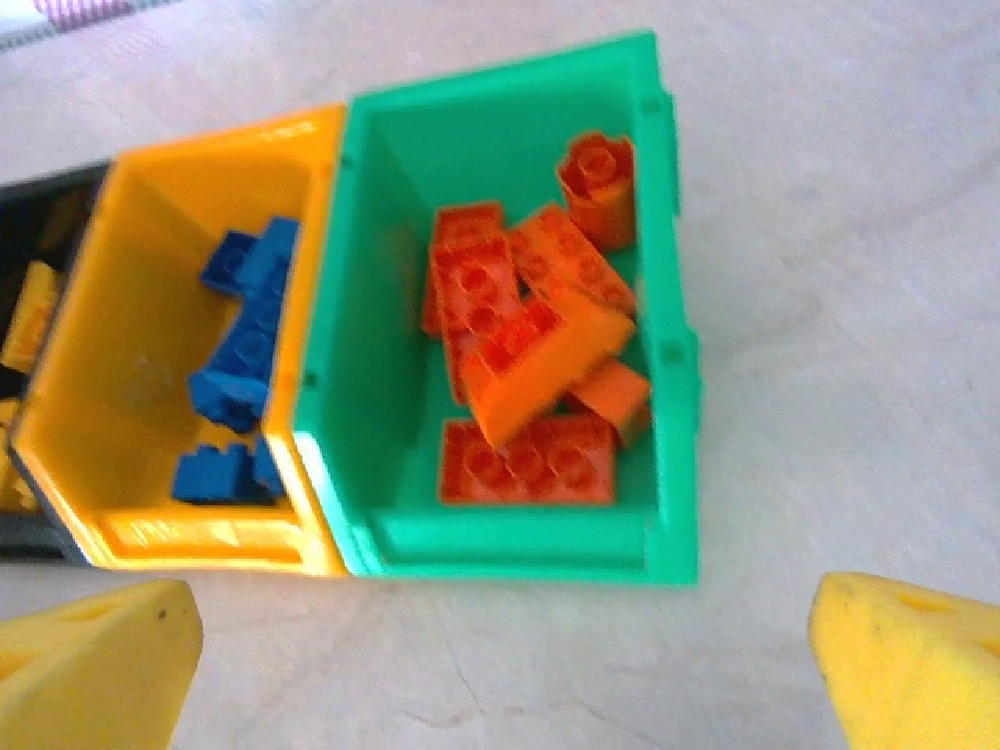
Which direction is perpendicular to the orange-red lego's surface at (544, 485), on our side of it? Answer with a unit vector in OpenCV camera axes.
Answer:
[-0.27, -0.28, -0.92]
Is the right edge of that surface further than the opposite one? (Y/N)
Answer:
N
